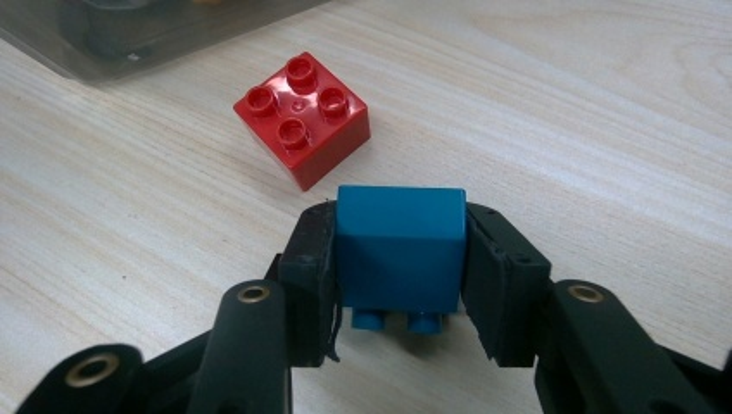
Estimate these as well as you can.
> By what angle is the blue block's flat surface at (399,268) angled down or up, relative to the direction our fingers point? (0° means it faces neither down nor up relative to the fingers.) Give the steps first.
Normal (right, down, forward): x=-0.07, y=0.36, z=-0.93
Fingers: x=-0.01, y=-0.29, z=0.96
Result: Down by 4°
